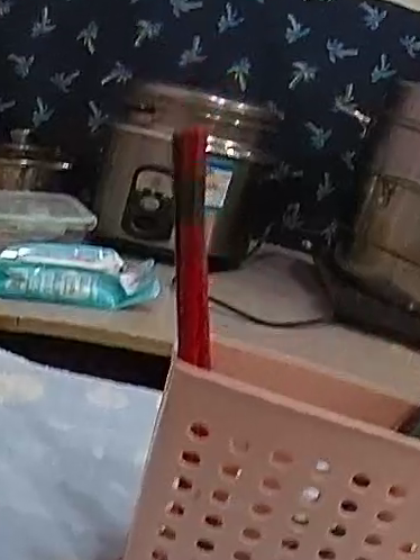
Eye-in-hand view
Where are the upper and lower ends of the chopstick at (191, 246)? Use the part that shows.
(189, 126) and (194, 368)
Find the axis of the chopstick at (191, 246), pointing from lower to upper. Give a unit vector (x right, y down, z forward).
x=-0.01, y=-0.96, z=-0.29
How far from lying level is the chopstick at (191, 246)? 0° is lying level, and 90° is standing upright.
74 degrees
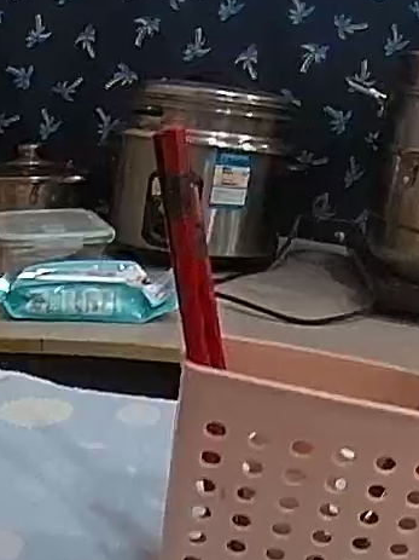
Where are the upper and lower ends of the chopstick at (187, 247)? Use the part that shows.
(169, 125) and (207, 371)
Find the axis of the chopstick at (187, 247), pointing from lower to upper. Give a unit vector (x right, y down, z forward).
x=-0.14, y=-0.95, z=-0.28
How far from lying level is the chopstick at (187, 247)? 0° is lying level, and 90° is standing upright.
74 degrees
